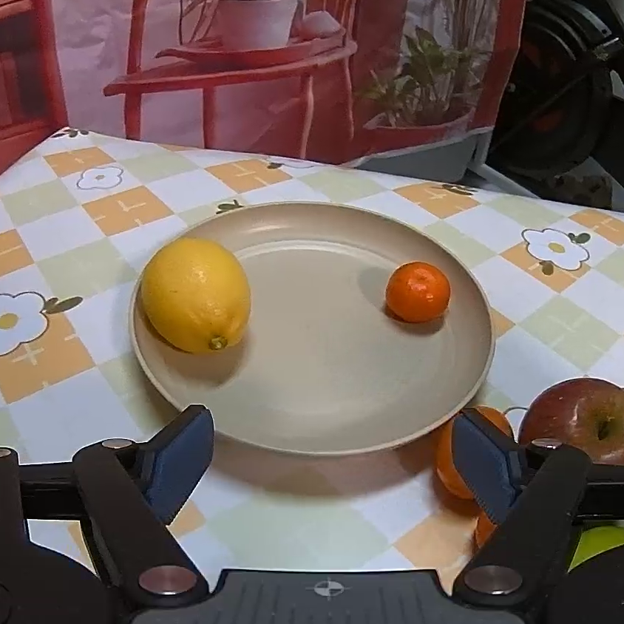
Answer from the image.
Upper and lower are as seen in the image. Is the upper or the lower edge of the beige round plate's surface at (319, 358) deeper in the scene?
Upper
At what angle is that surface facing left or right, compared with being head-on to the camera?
Right by 6°
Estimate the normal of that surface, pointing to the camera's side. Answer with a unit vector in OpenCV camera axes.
x=0.07, y=-0.71, z=-0.70
